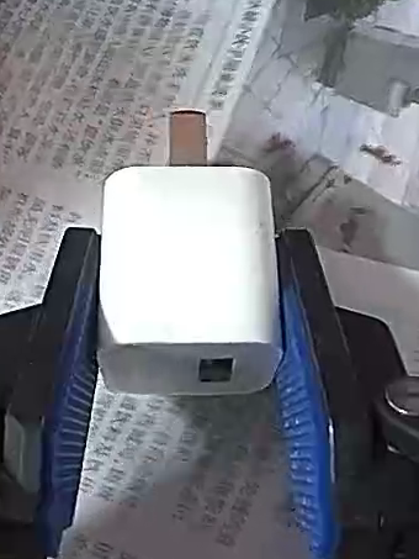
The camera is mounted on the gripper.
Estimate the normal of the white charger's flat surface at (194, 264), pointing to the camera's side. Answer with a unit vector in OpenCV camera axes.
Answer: [-0.10, -0.39, -0.92]
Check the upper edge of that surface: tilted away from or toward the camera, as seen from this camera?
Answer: away
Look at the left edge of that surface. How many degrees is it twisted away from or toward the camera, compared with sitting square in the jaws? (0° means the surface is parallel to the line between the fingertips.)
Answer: away by 7 deg
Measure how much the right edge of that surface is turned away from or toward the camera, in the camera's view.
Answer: toward by 7 deg
